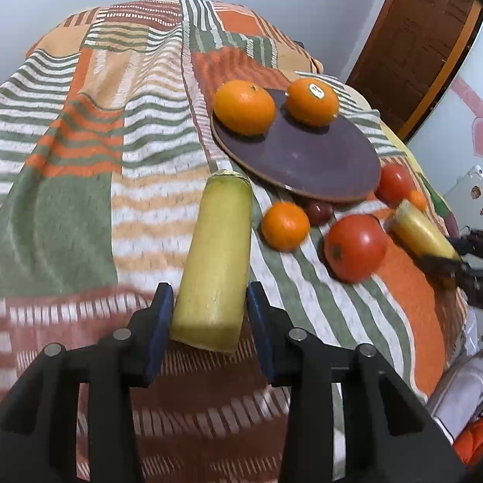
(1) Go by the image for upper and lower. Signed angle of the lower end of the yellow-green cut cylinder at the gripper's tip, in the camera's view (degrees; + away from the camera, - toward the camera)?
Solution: -30
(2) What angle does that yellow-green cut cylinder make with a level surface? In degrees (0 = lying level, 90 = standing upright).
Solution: 3 deg
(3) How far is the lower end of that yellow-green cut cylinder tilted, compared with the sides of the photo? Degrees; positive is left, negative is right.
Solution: 9
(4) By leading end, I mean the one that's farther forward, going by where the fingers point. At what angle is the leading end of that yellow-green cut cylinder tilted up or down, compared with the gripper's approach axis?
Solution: 42 deg up
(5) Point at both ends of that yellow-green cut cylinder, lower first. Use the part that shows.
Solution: (202, 350) and (230, 170)
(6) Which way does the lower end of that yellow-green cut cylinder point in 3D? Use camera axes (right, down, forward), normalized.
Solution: [-0.08, 0.86, -0.51]
